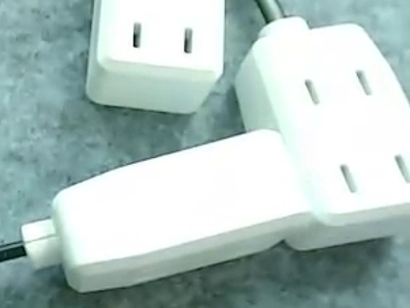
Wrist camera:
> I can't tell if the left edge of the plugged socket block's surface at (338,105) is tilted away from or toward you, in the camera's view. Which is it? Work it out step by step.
Normal (right, down, forward): x=0.21, y=-0.50, z=-0.84
Result: toward
